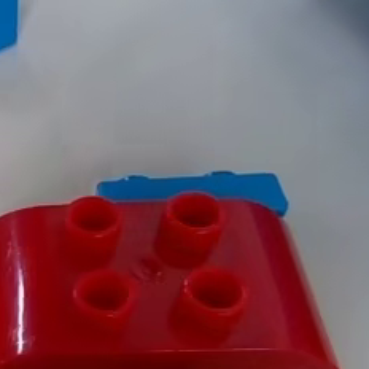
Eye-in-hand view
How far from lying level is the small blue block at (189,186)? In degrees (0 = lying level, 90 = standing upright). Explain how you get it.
Ends: right (291,183); left (97,189)
Axis, left to right (right, down, forward): [0.94, 0.02, 0.35]
Up: [0.20, -0.72, -0.67]
Result: 4°.

